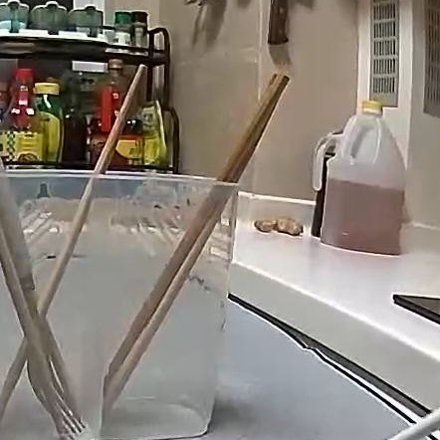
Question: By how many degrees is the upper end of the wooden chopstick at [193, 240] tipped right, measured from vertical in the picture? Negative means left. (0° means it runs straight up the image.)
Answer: 29

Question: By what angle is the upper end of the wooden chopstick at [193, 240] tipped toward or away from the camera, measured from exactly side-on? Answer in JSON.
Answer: {"direction": "away", "degrees": 4}

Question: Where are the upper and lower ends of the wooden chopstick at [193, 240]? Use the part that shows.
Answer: [285, 75] and [99, 406]

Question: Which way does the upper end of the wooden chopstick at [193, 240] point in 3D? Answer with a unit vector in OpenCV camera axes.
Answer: [0.49, -0.86, 0.12]

